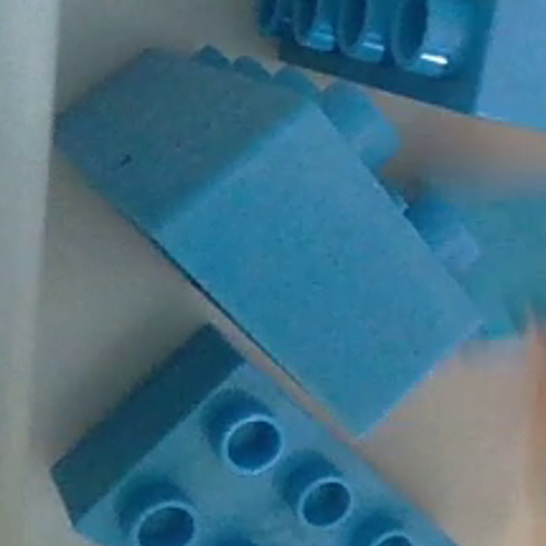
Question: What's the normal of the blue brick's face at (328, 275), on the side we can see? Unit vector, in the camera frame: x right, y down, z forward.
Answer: (0.32, 0.25, -0.91)

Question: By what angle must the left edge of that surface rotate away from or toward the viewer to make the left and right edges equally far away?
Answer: turn it away from the viewer by 22 degrees

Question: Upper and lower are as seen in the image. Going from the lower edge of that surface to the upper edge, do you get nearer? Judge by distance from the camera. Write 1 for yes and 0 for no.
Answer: 1

